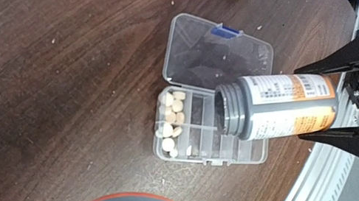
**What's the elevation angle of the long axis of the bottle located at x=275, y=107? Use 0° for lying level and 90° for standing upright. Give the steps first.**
Ends: right x=337, y=101; left x=214, y=112
Axis, left to right (right, down, forward): x=1.00, y=-0.07, z=0.03
Up: x=0.45, y=-0.13, z=-0.89
Result: 25°

